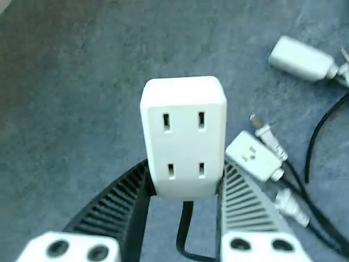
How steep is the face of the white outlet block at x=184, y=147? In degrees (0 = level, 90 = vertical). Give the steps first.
Normal (right, down, forward): x=-0.03, y=0.50, z=-0.87
Up: x=-0.28, y=0.14, z=-0.95
Result: 26 deg
